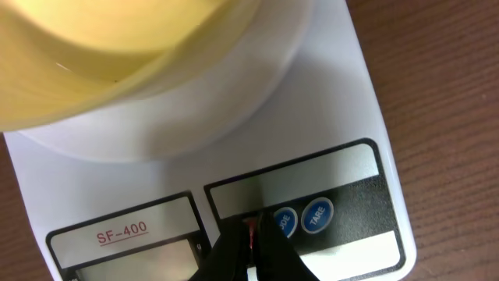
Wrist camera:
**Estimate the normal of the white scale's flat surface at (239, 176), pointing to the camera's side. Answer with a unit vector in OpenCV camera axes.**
[-0.07, 0.09, -0.99]

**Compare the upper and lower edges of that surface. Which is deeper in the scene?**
Lower.

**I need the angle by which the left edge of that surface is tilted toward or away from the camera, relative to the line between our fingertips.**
Away by 3°.

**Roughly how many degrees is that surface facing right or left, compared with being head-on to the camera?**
Left by 6°.

